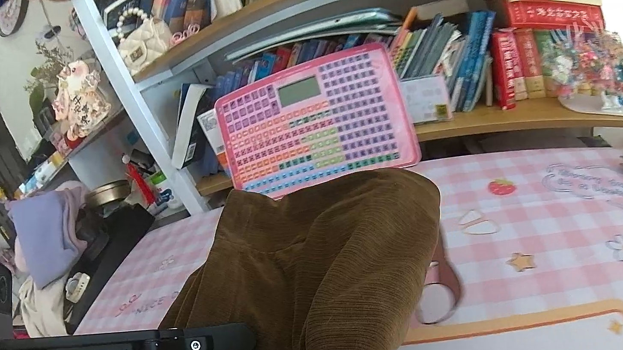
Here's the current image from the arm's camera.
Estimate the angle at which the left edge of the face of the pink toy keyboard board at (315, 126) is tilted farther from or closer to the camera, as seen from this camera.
Farther by 16°

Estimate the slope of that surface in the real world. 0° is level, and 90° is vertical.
63°

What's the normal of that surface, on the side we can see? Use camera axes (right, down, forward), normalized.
[-0.28, 0.00, -0.96]

